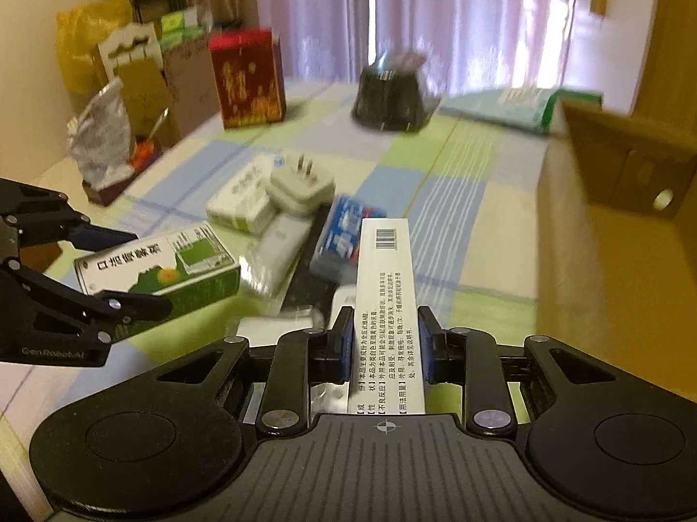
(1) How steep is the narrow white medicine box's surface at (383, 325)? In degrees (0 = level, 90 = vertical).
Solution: 9°.
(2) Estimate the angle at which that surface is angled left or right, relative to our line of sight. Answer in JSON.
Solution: {"direction": "left", "degrees": 1}
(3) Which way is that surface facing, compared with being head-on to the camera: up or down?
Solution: Up.
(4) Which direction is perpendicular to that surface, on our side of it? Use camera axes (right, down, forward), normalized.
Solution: [-0.06, -0.79, -0.61]
